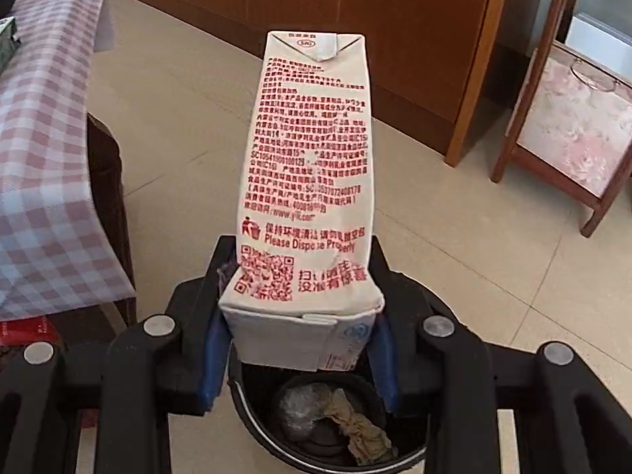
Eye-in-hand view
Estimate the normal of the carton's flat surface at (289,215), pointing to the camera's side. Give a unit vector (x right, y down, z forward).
x=0.03, y=-0.50, z=-0.86
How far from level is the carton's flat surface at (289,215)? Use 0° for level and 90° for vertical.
9 degrees
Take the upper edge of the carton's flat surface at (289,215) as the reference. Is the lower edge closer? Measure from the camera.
yes
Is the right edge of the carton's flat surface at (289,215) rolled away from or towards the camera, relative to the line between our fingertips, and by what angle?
towards by 1 degree
